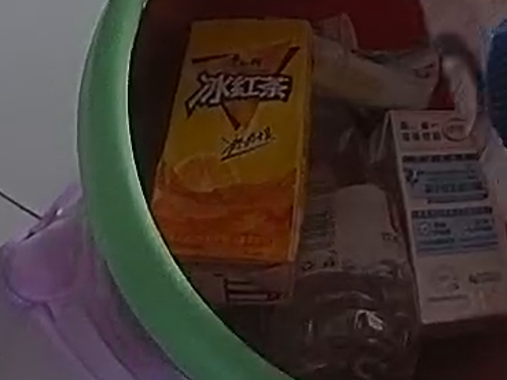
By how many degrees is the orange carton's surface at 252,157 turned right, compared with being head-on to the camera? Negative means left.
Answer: -5
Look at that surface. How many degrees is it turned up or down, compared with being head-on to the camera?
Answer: 37° up
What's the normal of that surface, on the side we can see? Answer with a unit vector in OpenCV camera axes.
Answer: (-0.07, -0.57, -0.82)
